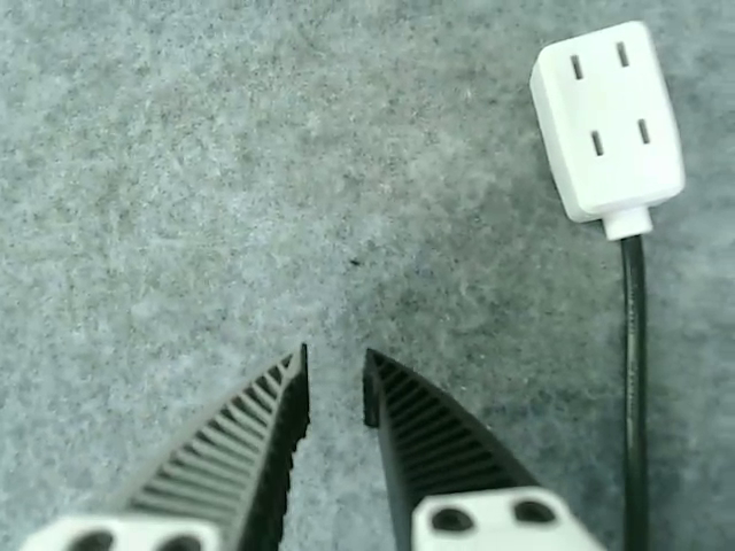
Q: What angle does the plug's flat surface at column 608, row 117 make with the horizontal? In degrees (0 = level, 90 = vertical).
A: 9°
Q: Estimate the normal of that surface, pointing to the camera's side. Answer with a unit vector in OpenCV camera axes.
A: x=-0.28, y=-0.06, z=-0.96
